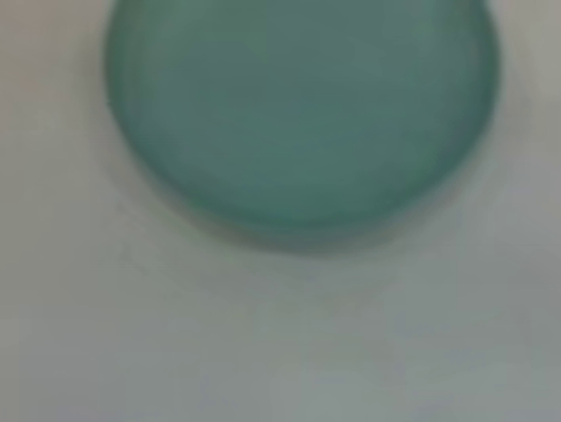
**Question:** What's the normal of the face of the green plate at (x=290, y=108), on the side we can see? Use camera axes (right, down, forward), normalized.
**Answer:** x=-0.02, y=-0.50, z=-0.87

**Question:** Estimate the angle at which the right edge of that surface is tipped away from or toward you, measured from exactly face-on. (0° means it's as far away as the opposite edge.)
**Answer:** 1 deg toward

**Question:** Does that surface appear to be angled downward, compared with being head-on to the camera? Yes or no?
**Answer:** no

